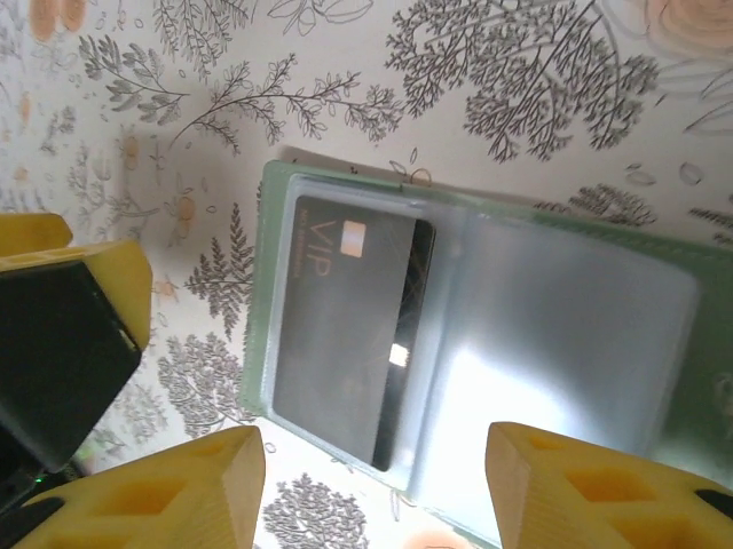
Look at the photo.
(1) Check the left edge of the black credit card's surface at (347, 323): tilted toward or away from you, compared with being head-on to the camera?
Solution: away
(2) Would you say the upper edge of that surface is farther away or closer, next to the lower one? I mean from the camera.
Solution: closer
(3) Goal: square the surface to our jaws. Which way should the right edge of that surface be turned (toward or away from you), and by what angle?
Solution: turn it away from me by 32°
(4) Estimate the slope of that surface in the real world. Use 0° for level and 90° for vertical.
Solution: 2°
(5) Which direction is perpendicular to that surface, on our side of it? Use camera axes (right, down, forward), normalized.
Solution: [-0.54, 0.10, -0.84]
